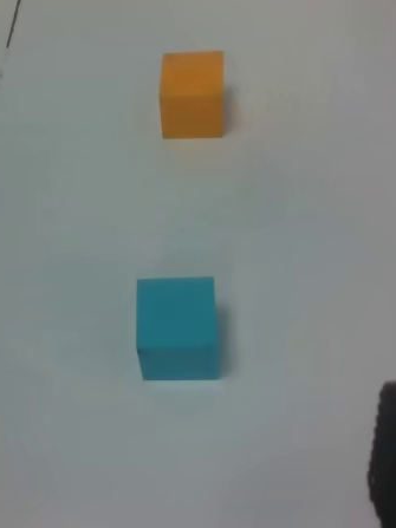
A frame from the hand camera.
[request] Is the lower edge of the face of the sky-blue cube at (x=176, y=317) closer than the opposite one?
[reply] yes
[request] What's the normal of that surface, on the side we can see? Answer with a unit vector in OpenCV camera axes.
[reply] x=0.01, y=-0.53, z=-0.85
